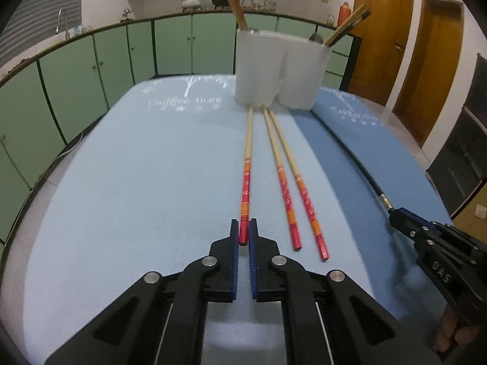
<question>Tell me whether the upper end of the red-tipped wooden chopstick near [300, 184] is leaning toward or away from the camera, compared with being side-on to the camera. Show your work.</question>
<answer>Ends: upper [270, 110]; lower [325, 260]
Axis, lower to upper (right, down, forward): (-0.09, -0.75, 0.65)
Result: Away.</answer>
